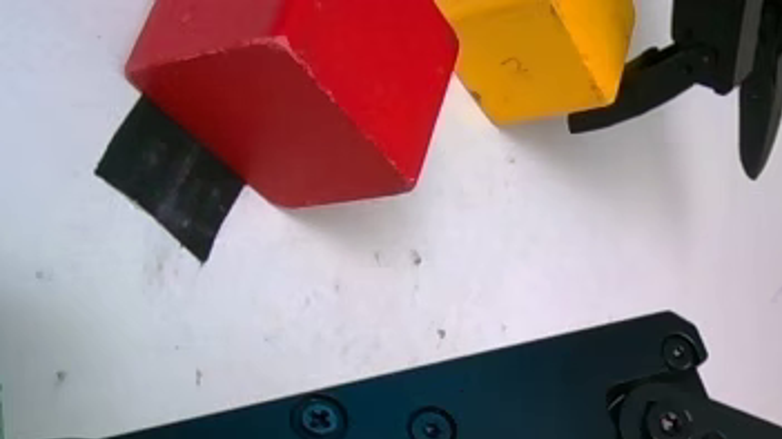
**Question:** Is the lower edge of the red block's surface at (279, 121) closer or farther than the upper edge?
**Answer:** farther

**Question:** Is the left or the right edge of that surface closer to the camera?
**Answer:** right

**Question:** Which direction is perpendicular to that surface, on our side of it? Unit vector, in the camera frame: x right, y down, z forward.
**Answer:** (-0.30, 0.81, -0.50)

